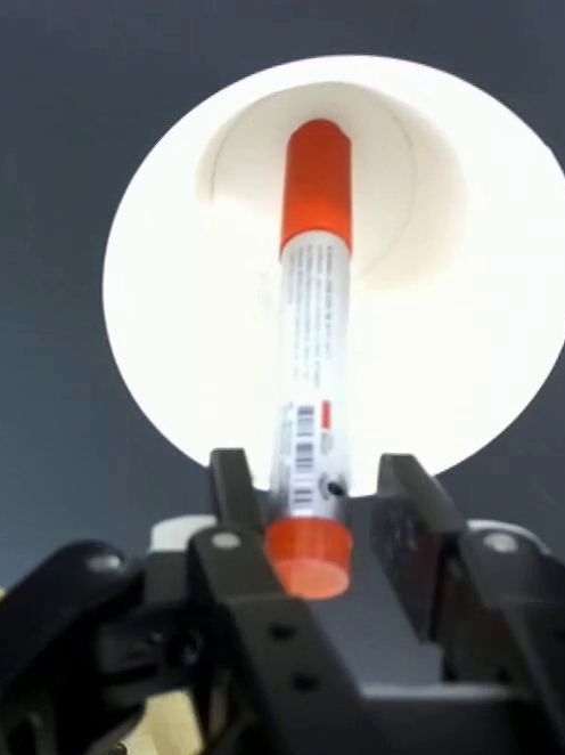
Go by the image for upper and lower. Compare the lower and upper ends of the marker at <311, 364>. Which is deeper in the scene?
Upper

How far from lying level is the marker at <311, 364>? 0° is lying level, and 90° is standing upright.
60°

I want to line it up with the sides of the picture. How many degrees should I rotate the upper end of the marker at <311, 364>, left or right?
Turn it left by 1°

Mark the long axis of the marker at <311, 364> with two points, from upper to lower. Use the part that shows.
<315, 120> and <307, 600>

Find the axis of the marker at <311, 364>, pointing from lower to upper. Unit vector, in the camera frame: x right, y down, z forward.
x=0.03, y=-0.82, z=0.58

